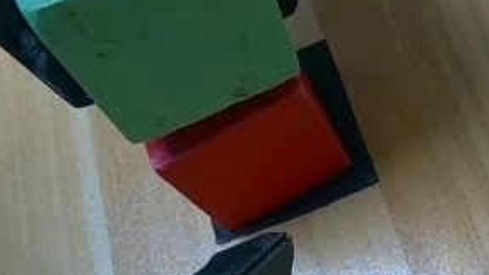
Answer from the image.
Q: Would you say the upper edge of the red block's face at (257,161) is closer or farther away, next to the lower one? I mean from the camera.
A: Closer
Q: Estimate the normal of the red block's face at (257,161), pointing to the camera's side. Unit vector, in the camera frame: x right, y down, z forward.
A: x=0.28, y=0.71, z=-0.64
